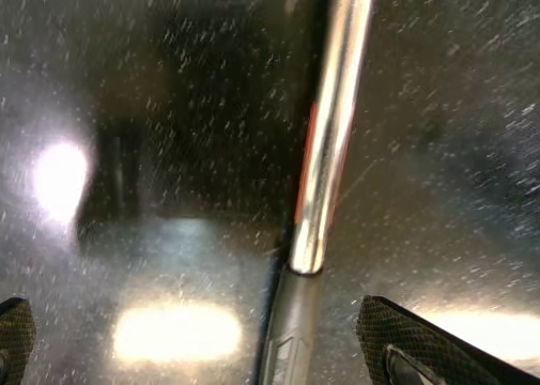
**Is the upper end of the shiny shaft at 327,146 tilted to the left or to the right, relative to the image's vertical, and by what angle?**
10° right

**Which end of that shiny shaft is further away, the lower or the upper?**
lower

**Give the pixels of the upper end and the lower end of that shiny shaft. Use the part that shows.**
353,0 and 304,274

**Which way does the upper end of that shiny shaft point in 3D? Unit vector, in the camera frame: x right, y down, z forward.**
[0.11, -0.93, -0.36]

